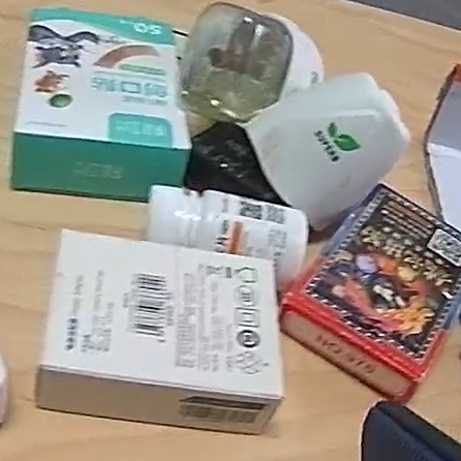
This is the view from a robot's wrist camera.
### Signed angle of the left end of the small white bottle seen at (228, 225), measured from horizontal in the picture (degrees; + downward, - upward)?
-11

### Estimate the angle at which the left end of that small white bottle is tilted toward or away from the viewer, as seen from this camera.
6 deg toward

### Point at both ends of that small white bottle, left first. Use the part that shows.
(146, 210) and (309, 241)

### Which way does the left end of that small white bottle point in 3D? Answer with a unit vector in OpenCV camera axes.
x=-0.98, y=-0.19, z=-0.11

